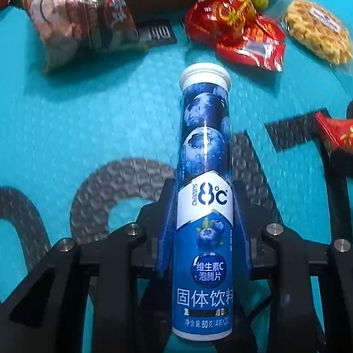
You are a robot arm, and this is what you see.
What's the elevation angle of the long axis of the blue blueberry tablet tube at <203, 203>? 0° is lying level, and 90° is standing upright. 3 deg.
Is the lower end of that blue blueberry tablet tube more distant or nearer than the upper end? Nearer.
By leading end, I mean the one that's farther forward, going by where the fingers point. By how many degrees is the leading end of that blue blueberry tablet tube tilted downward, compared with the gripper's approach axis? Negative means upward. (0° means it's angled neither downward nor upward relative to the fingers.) -45
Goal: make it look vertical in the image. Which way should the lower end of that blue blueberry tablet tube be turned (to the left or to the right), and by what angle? Turn it 1 deg to the right.
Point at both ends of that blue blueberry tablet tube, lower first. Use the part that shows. <199, 340> and <205, 63>
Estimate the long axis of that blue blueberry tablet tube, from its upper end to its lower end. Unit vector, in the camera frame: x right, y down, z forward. [-0.07, 0.95, -0.29]
